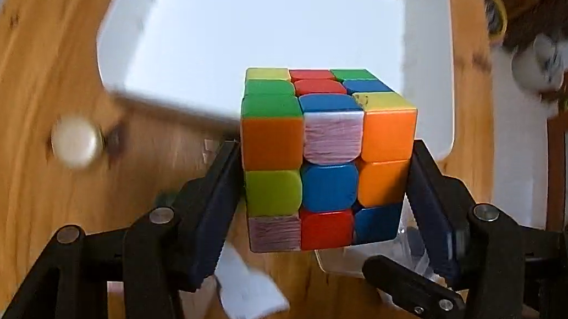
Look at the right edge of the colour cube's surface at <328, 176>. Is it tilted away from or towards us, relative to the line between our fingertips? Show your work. Normal (right, down, forward): [0.08, 0.45, -0.89]
Line between the fingertips: [1.00, 0.02, -0.09]
Result: Away from us.
